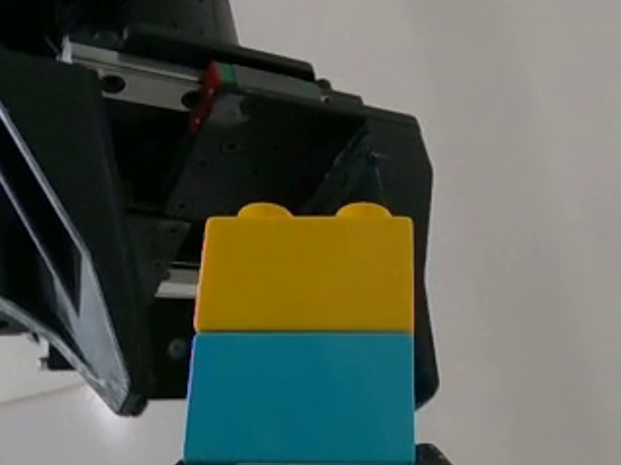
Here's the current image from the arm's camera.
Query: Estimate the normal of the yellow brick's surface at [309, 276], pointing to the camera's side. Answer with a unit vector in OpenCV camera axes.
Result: x=-0.10, y=-0.45, z=-0.89
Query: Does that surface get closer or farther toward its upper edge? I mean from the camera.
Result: Farther
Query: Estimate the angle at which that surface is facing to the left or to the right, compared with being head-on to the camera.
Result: 6 deg to the left
